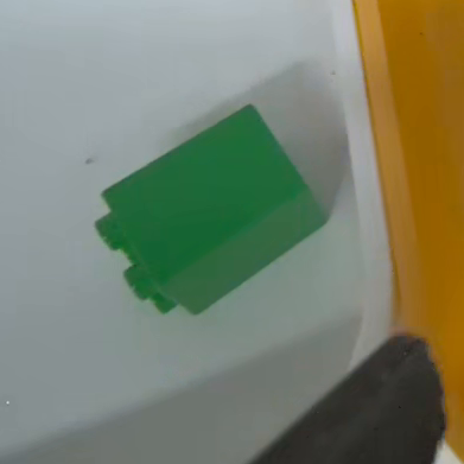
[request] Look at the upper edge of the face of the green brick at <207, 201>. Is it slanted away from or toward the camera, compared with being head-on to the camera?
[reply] away
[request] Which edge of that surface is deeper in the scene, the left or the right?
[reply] left
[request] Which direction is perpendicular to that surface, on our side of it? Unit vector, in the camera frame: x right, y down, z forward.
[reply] [-0.28, -0.27, -0.92]
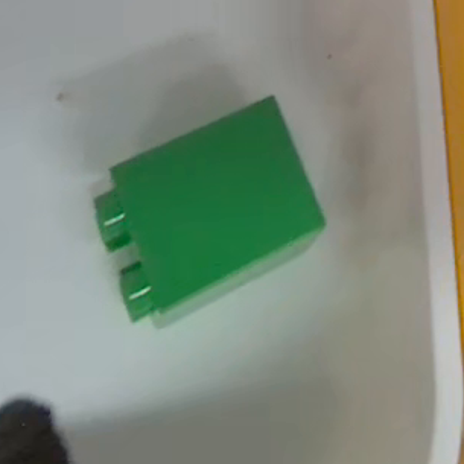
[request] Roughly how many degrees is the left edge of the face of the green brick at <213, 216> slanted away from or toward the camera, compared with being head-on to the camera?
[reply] 1 degree toward
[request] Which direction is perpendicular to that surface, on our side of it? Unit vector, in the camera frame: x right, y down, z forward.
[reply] [0.03, -0.16, -0.99]
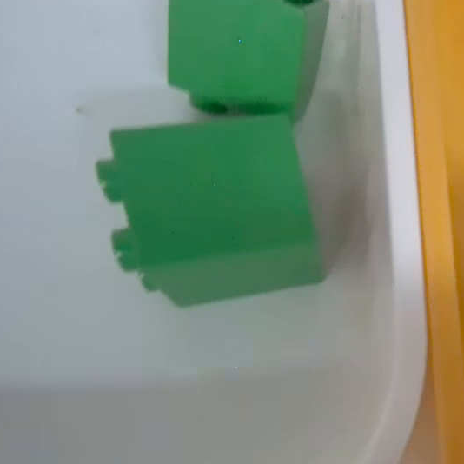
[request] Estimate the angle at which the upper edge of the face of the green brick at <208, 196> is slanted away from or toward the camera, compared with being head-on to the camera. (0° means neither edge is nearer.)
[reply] 22 degrees away
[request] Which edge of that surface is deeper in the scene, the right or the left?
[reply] left
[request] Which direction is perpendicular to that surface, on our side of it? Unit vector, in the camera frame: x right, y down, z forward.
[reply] [-0.18, -0.32, -0.93]
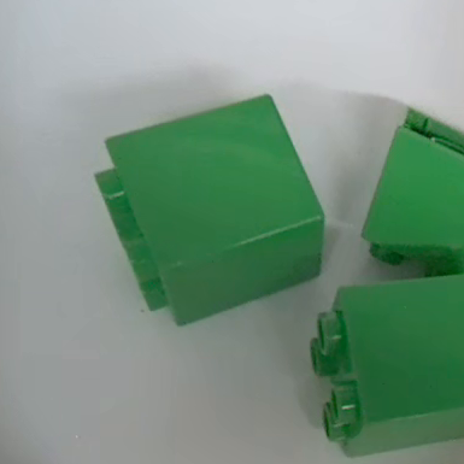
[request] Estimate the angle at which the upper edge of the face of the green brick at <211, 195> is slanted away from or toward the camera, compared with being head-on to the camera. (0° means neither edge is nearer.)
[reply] 29 degrees away
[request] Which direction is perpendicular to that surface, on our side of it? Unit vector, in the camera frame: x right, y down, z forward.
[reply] [-0.04, -0.44, -0.89]
